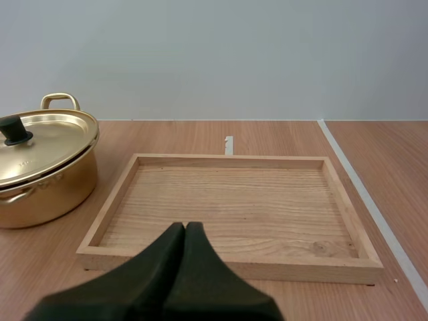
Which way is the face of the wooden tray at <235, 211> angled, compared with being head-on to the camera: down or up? up
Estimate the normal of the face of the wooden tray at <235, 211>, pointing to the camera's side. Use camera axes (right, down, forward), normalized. [-0.03, -0.81, -0.58]
